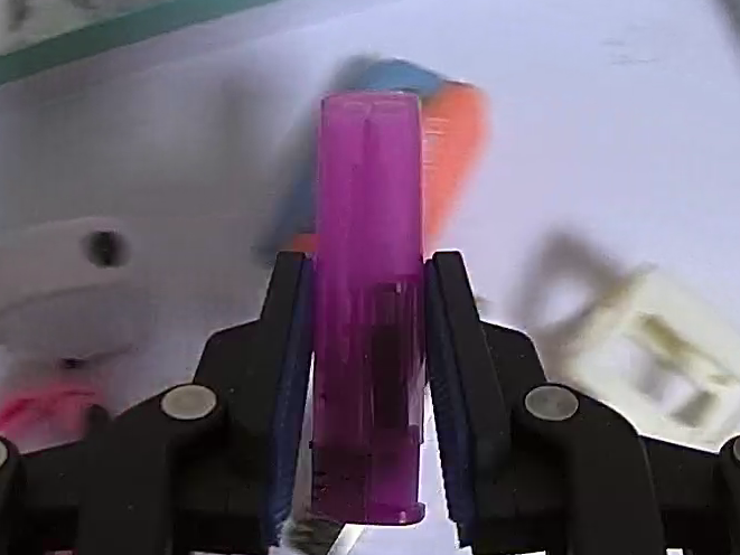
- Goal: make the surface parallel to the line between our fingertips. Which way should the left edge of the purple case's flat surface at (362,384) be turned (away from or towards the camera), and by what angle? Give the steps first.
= Normal (right, down, forward): [-0.05, -0.03, -1.00]
Line between the fingertips: [1.00, 0.00, 0.02]
Result: turn it towards the camera by 4 degrees
